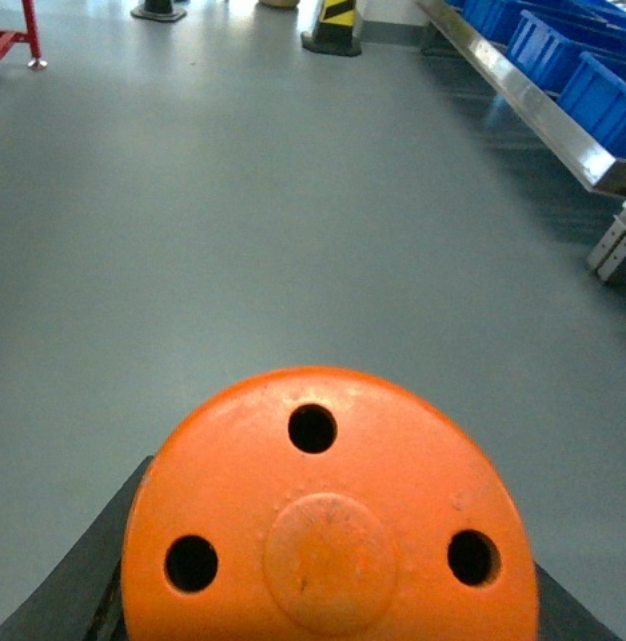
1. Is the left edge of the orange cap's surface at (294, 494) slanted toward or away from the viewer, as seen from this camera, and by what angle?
2° toward the viewer.
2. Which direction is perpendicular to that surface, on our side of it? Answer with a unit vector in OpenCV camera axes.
x=0.07, y=-0.10, z=-0.99
